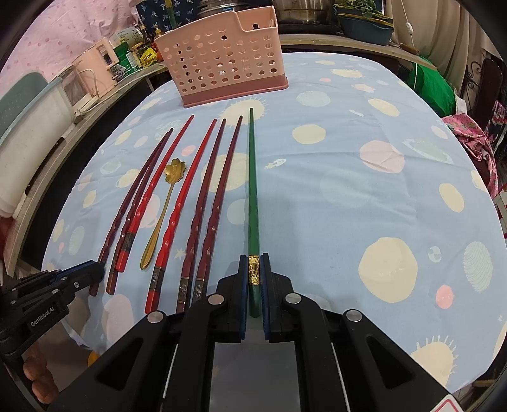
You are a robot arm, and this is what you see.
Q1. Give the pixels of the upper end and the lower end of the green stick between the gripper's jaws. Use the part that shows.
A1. (251, 108) and (255, 317)

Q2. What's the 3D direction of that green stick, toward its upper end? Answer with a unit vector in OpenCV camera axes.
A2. (-0.02, -0.79, 0.61)

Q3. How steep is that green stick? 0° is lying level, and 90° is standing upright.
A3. 3 degrees

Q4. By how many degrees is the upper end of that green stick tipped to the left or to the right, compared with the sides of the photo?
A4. 1 degree to the left

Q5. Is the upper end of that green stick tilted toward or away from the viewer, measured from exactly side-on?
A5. away from the viewer

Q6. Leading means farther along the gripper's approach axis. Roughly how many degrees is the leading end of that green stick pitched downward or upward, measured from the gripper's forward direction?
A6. 40 degrees upward

